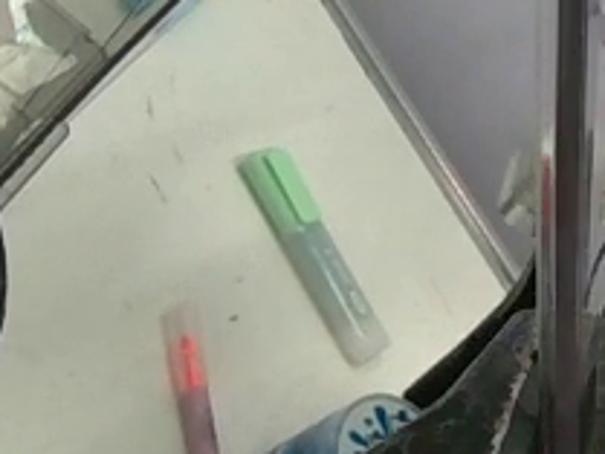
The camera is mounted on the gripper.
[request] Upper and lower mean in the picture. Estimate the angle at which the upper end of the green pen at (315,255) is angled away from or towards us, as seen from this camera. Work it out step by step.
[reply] Ends: upper (257,149); lower (372,359)
Axis, lower to upper (right, down, forward): [-0.47, -0.88, 0.09]
Result: Away by 4 degrees
